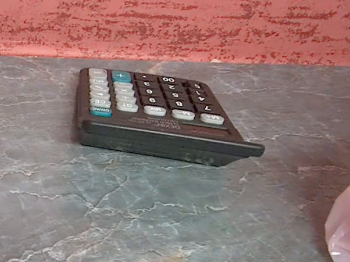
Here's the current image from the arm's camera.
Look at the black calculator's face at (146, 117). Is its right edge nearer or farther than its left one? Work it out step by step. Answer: Normal (right, down, forward): [0.28, -0.85, -0.44]
Result: Farther.
